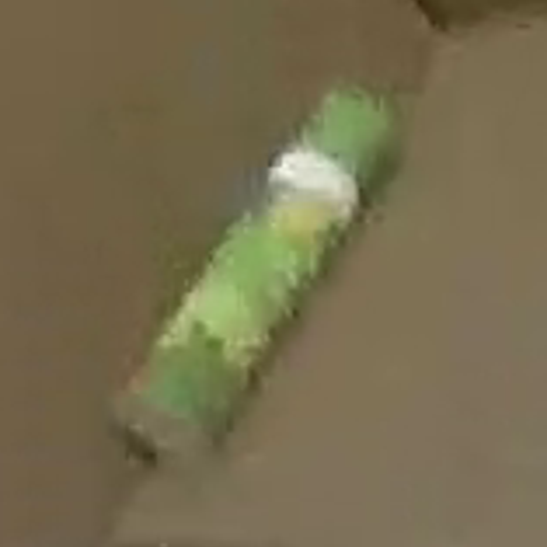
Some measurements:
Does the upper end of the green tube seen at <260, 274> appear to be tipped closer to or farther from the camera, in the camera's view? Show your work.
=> Ends: upper <383, 91>; lower <141, 460>
Axis, lower to upper (right, down, forward): [0.49, -0.74, 0.47]
Result: Farther from the camera.
